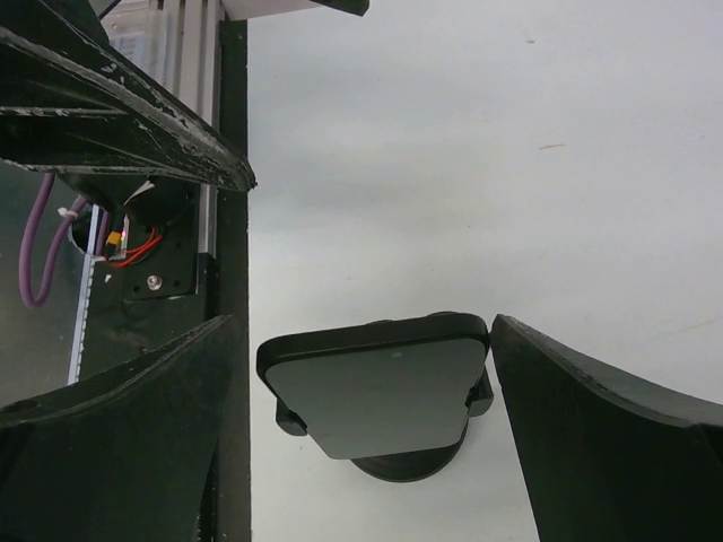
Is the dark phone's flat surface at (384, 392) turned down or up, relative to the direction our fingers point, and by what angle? 4° down
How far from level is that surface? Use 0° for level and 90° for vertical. 76°
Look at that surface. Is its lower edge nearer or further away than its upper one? Further away
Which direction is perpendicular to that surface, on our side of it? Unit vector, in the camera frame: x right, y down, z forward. [0.12, 0.81, -0.58]
